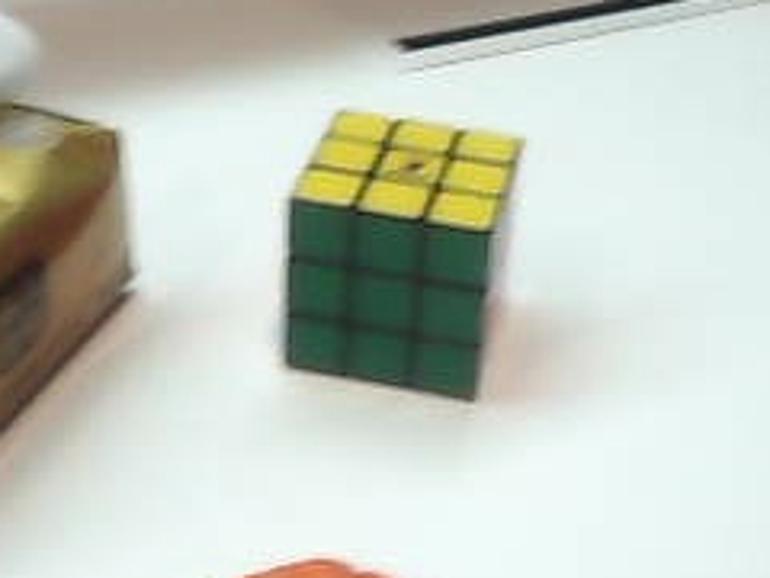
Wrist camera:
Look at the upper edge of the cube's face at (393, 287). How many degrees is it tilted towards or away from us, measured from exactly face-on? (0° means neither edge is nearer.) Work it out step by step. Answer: Normal (right, down, forward): [-0.21, 0.55, -0.81]
Result: 34 degrees towards
